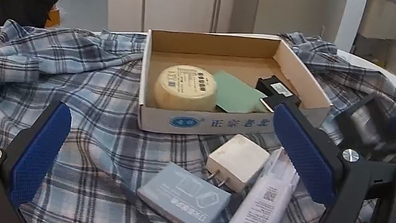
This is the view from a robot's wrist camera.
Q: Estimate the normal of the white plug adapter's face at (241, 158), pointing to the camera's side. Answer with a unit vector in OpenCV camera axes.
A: x=0.16, y=-0.74, z=-0.66
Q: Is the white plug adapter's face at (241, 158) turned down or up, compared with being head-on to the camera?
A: up
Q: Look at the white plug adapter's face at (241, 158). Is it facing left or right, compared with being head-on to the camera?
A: right
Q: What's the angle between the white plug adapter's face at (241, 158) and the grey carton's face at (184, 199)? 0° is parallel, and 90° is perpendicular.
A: 2°
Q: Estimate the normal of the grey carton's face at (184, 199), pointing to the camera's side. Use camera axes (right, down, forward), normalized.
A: x=0.15, y=-0.76, z=-0.63
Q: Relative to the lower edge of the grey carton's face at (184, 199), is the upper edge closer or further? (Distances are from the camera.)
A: further
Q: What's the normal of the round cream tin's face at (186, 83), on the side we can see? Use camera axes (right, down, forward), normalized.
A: x=0.16, y=-0.73, z=-0.66
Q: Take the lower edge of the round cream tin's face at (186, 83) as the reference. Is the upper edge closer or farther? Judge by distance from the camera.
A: farther
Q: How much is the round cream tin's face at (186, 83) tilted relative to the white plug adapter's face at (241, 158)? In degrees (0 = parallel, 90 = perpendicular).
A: 1°
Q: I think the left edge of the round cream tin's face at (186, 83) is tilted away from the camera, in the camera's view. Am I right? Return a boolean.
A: false
